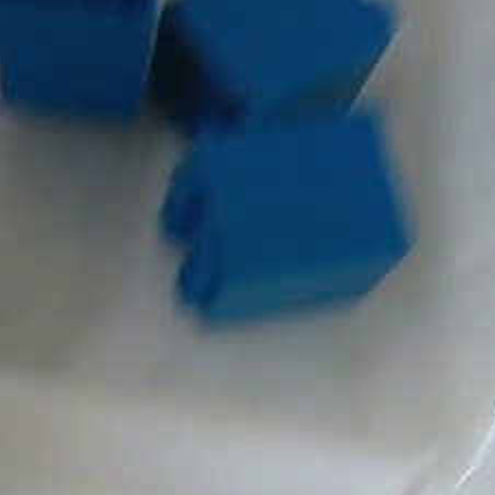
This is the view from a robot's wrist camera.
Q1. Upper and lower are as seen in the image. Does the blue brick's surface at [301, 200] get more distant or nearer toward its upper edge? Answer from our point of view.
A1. More distant

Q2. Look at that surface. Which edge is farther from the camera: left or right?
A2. Right

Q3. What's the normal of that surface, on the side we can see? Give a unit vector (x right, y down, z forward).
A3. x=0.25, y=-0.37, z=-0.89

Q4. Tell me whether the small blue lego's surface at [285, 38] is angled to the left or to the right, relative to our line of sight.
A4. Right

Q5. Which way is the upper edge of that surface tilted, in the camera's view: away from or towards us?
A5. Away

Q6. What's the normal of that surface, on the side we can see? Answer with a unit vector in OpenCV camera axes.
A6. x=0.23, y=-0.38, z=-0.90

